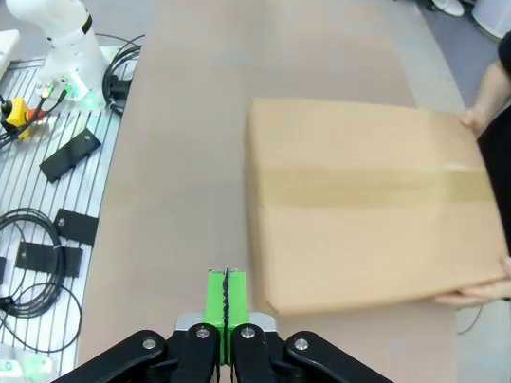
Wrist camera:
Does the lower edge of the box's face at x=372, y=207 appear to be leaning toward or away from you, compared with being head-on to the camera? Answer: Toward
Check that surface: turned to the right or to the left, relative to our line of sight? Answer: Right
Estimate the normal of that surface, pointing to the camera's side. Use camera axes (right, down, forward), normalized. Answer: [0.14, -0.40, -0.91]
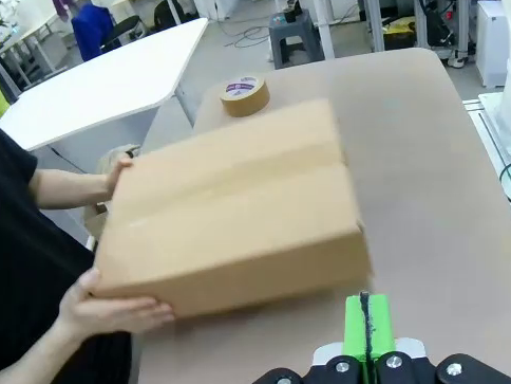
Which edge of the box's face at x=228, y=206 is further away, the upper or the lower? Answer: Upper
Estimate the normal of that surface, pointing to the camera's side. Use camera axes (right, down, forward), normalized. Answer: [-0.36, -0.64, -0.68]
